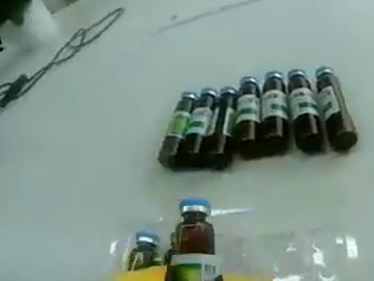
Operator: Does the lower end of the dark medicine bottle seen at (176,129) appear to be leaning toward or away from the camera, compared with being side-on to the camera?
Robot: Toward.
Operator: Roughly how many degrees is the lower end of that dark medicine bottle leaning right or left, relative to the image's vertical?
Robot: Left by 19°.
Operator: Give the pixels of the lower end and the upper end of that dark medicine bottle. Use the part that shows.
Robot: (164,166) and (189,92)
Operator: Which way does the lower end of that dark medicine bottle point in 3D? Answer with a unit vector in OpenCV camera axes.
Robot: (-0.25, 0.81, -0.53)
